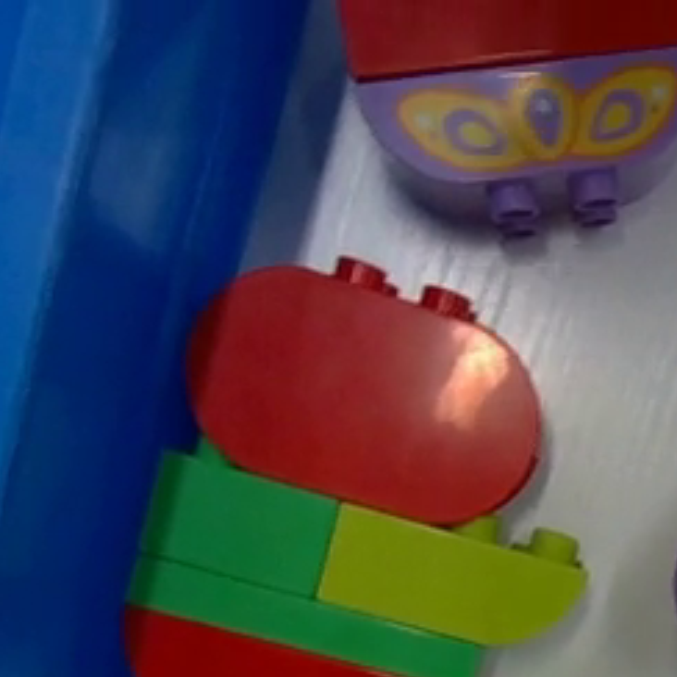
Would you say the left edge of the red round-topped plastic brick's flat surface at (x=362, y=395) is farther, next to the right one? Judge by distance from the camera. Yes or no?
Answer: yes
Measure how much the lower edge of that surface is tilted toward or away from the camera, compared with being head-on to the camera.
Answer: toward by 5 degrees
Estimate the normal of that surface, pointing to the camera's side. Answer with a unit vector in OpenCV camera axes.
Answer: (-0.17, -0.12, -0.98)
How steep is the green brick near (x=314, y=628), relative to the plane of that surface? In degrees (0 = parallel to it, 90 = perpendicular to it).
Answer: 0 degrees
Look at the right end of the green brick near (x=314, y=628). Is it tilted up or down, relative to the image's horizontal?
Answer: down
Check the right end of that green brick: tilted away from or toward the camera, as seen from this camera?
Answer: toward
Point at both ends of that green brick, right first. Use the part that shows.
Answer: (x=477, y=672) and (x=134, y=578)
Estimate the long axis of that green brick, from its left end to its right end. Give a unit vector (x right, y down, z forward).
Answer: (0.94, 0.27, -0.21)
